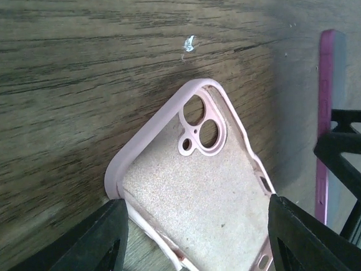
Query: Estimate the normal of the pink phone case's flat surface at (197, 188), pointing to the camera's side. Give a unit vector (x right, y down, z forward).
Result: [0.65, 0.13, -0.75]
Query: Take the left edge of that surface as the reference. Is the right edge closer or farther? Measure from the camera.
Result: Farther.
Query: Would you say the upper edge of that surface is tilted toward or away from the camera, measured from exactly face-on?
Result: Toward the camera.
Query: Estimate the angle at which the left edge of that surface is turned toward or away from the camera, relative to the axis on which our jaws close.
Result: Toward the camera by 44°.
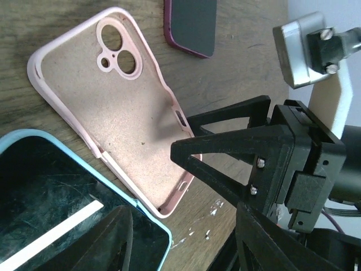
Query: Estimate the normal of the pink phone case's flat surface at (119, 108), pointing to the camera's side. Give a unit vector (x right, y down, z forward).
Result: [0.78, 0.06, -0.62]
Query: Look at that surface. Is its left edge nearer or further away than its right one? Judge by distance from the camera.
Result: Nearer.
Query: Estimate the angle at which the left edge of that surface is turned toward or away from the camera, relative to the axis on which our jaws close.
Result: Toward the camera by 52°.
